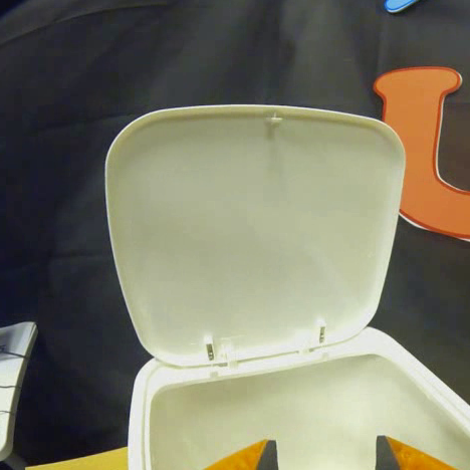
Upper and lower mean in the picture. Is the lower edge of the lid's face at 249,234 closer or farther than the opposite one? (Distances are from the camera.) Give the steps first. Normal (right, down, forward): [0.09, 0.31, -0.95]
Result: Farther.
